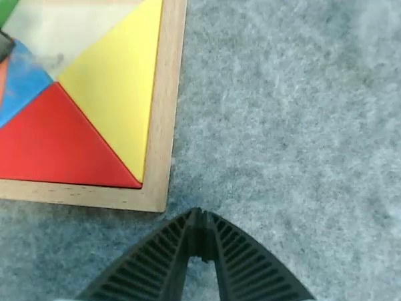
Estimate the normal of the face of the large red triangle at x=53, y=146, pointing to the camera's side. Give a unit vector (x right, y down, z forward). x=-0.17, y=-0.17, z=-0.97
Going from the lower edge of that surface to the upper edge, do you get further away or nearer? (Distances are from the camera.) further away
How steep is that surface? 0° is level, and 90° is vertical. 1 degree
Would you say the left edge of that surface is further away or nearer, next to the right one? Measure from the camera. further away
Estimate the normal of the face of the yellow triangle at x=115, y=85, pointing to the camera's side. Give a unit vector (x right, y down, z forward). x=-0.14, y=-0.19, z=-0.97
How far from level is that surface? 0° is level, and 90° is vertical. 1 degree
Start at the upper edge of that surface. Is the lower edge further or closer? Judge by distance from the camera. closer
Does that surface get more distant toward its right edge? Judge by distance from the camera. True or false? false
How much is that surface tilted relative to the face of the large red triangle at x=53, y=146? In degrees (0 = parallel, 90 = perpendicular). 2 degrees
